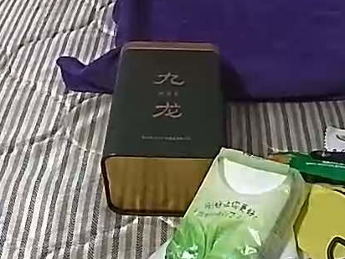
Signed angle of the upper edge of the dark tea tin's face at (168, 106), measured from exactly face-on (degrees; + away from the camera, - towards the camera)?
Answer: 47
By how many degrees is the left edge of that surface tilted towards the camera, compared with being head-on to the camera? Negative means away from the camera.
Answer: -1
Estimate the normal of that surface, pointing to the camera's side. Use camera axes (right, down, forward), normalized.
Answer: x=-0.01, y=-0.70, z=-0.72
